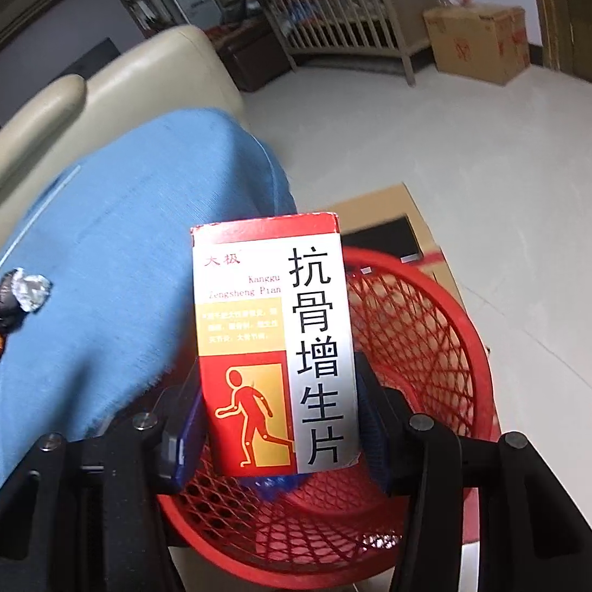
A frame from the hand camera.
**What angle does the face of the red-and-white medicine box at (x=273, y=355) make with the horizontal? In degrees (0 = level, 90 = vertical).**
40°.

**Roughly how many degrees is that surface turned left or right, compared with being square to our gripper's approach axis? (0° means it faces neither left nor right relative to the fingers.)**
0°.

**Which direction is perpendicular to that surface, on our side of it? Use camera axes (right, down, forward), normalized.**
(0.06, -0.07, -1.00)

